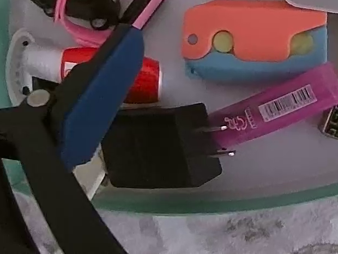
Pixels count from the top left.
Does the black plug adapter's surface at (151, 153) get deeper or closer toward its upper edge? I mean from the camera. closer
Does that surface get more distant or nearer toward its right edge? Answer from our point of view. nearer
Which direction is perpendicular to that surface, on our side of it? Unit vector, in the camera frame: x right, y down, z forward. x=-0.53, y=0.17, z=-0.83
